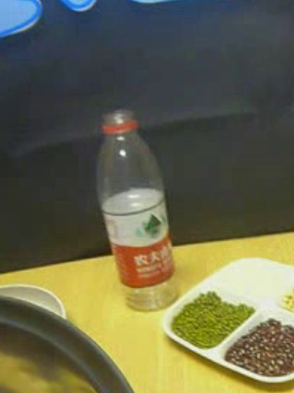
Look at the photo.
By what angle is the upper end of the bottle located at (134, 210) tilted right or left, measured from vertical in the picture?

Left by 9 deg.

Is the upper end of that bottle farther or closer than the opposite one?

Closer.

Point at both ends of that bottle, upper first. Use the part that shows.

(119, 109) and (152, 310)

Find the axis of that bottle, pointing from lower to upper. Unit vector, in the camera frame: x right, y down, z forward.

[-0.13, -0.97, -0.19]

